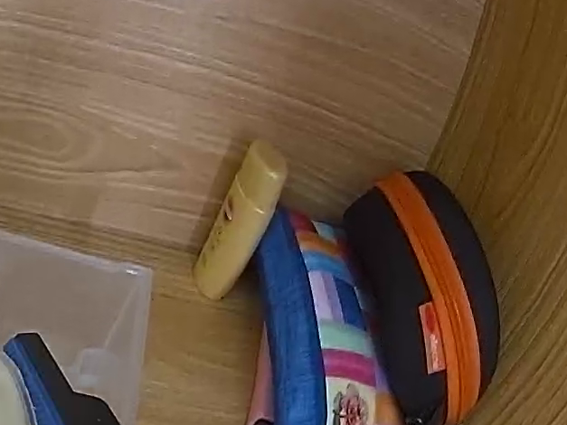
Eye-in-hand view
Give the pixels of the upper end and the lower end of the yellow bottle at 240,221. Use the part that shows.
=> 275,146 and 202,293
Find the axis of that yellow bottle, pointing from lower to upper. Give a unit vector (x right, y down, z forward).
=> x=0.45, y=-0.77, z=-0.44
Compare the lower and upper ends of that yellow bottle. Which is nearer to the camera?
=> upper
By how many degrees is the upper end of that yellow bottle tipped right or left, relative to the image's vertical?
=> right by 26°
